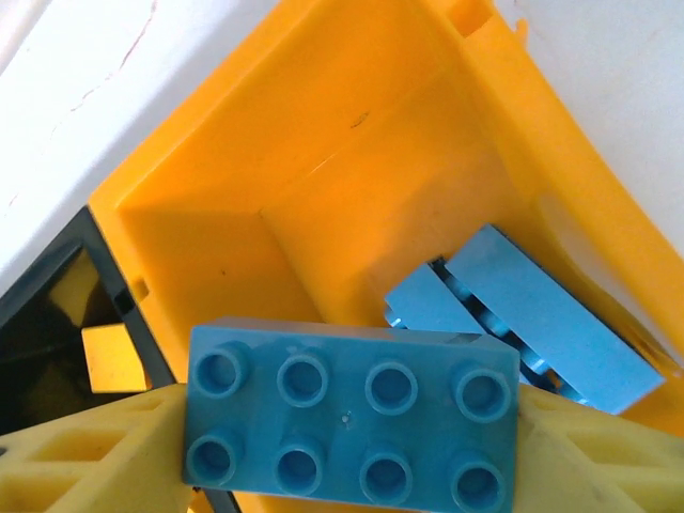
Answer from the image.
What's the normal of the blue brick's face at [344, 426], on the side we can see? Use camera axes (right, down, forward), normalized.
(-0.08, -0.04, -1.00)

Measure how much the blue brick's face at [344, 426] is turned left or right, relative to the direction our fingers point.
left by 5 degrees

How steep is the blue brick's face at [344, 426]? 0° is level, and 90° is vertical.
21 degrees

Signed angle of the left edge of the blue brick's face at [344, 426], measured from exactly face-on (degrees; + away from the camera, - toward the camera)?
5

